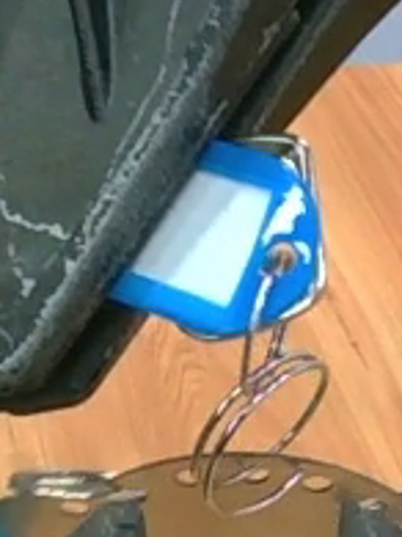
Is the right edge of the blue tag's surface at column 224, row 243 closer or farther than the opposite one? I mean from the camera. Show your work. Normal (right, down, forward): (-0.35, -0.26, -0.90)
Result: closer
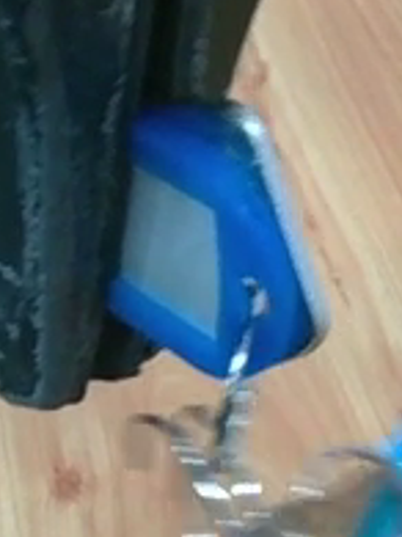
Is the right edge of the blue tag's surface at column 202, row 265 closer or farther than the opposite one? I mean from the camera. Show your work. Normal (right, down, forward): (-0.68, 0.41, -0.60)
Result: closer
